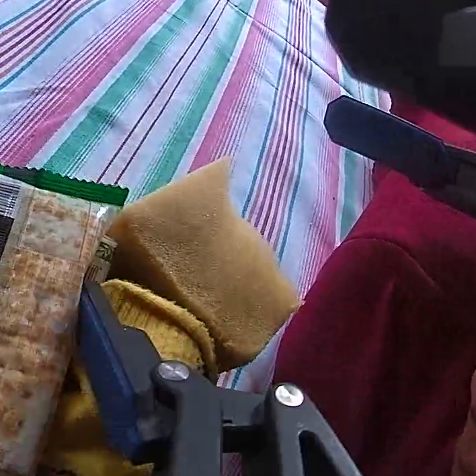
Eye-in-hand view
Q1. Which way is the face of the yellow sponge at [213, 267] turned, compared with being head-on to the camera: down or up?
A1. Up

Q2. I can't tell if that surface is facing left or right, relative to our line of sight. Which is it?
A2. Right

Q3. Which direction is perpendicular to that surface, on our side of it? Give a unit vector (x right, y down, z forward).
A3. (0.43, -0.39, -0.81)

